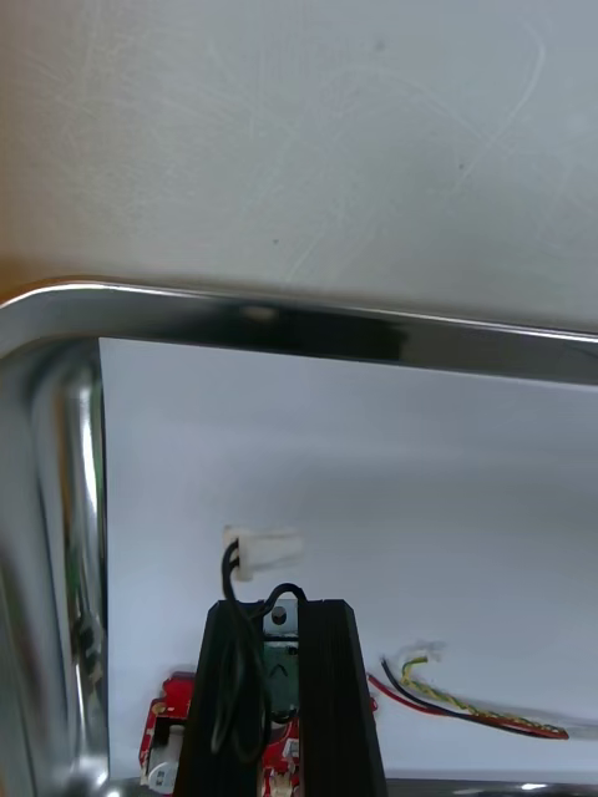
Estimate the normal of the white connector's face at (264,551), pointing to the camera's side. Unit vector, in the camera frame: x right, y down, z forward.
x=0.10, y=0.43, z=-0.90

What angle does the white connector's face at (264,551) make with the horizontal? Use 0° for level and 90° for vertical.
1°.

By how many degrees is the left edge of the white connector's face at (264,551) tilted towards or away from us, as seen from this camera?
Towards us by 3°.

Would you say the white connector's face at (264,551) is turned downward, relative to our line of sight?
Yes.

